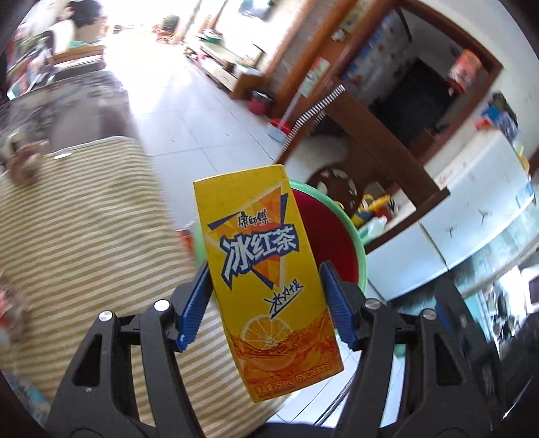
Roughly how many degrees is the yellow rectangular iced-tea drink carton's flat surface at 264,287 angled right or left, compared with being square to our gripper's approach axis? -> 7° right
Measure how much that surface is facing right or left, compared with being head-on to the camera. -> 6° right
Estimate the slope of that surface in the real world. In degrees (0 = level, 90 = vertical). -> 26°
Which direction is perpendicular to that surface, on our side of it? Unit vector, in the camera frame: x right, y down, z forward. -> [0.13, -0.25, -0.96]
